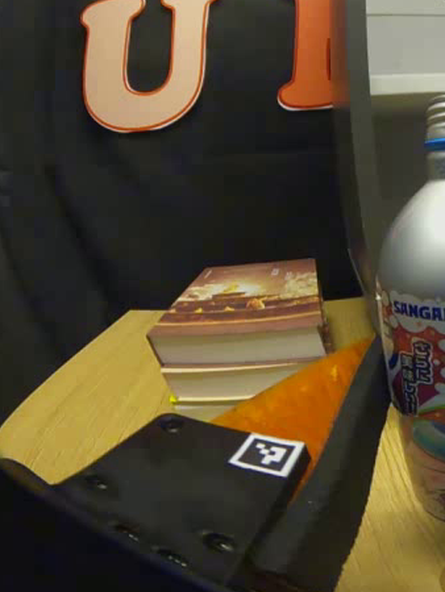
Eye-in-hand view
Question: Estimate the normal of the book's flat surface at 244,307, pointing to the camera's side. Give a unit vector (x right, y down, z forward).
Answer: (-0.19, -0.92, -0.35)

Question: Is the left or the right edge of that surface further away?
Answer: The left edge.

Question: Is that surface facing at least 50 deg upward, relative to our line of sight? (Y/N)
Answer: Y

